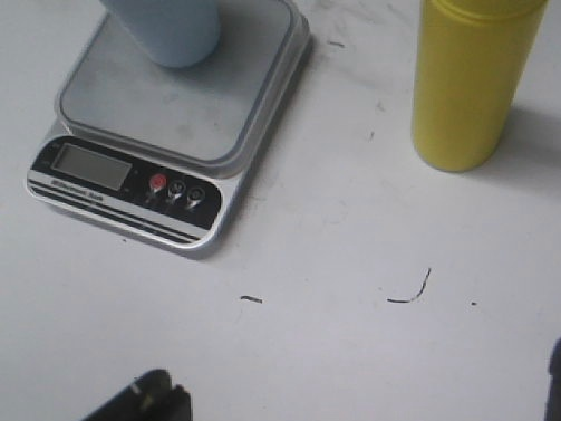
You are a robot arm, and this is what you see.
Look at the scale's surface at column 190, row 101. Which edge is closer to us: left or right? the right edge
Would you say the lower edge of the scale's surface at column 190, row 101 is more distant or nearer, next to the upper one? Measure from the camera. nearer
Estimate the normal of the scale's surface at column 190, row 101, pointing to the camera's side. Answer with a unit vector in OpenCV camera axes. x=-0.18, y=-0.40, z=-0.90
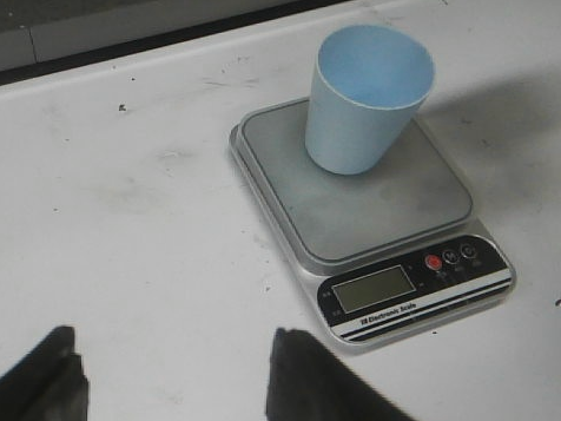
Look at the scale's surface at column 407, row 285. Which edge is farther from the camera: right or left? the right edge
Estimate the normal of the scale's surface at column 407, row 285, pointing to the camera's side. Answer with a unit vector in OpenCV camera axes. x=0.25, y=-0.40, z=-0.88
